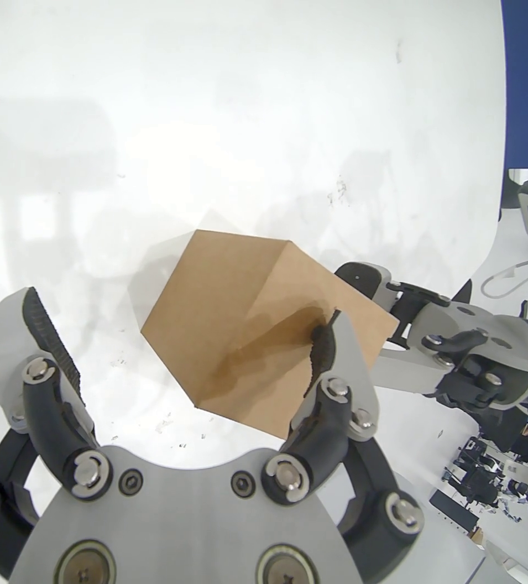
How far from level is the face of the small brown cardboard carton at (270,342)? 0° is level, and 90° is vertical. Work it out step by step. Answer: Normal (right, down, forward): x=0.56, y=0.20, z=-0.81
Up: x=0.66, y=0.27, z=-0.70
Result: 9°
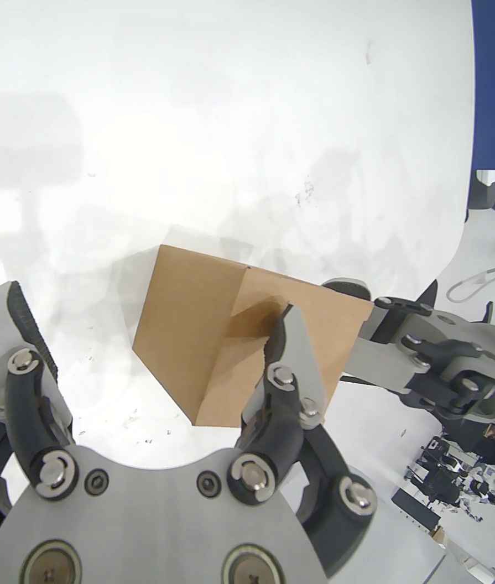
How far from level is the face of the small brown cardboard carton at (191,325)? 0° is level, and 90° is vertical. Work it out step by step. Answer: Normal (right, down, forward): x=-0.66, y=-0.13, z=-0.74
Up: x=0.70, y=0.28, z=-0.65
Result: 89°
